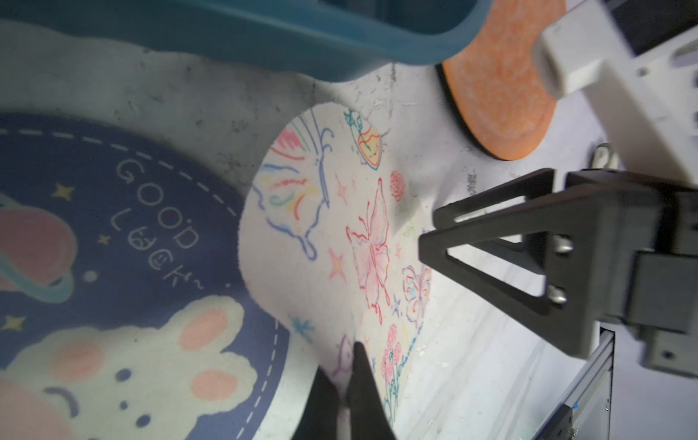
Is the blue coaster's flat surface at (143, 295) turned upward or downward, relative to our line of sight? Downward.
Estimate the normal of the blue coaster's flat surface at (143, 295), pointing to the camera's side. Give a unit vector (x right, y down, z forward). x=0.50, y=0.09, z=-0.86
